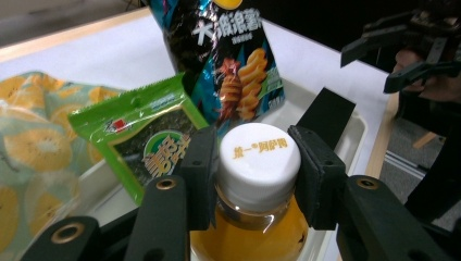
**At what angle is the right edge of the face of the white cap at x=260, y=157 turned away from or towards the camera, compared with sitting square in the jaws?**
Away from the camera by 2 degrees

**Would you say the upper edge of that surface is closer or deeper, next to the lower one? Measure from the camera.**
Deeper

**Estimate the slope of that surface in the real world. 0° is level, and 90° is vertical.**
7 degrees

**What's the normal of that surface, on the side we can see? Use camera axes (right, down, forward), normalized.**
x=0.03, y=-0.69, z=-0.72

